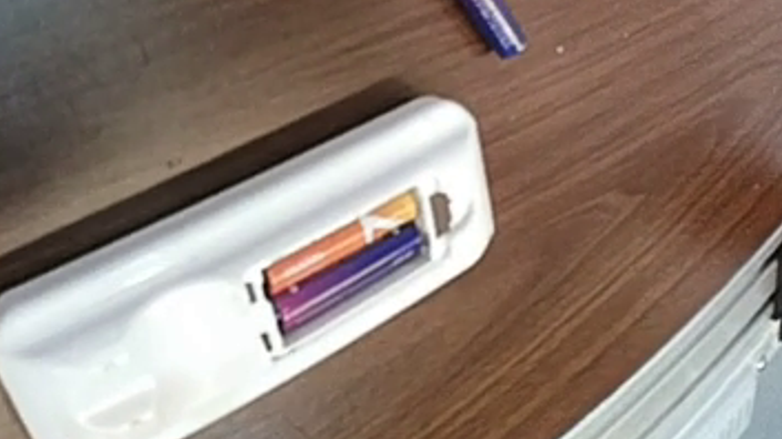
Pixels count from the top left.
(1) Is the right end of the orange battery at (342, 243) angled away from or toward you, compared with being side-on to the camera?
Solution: Away
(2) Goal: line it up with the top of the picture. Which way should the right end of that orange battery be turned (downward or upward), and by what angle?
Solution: Turn it down by 29 degrees
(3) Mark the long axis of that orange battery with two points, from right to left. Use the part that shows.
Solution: (418, 201) and (265, 284)
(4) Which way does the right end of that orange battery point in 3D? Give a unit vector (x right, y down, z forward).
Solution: x=0.75, y=-0.42, z=0.51
